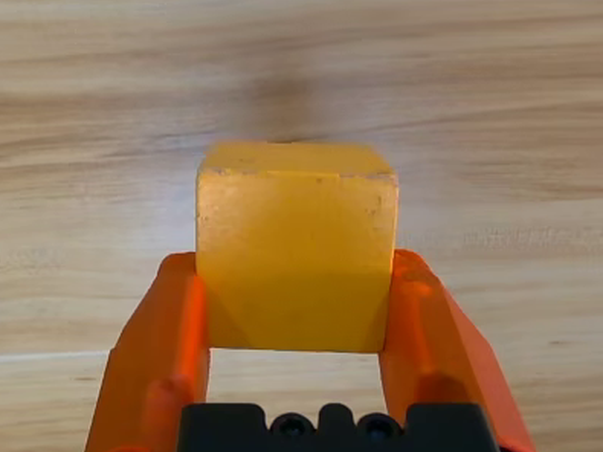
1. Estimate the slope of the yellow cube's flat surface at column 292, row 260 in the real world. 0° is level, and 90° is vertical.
3°
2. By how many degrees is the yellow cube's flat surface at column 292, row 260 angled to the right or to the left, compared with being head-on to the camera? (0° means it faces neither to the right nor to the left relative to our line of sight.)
0°
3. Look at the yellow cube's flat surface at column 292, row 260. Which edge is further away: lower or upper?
Lower
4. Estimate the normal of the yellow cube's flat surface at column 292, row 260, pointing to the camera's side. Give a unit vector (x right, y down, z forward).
(0.01, 0.31, -0.95)
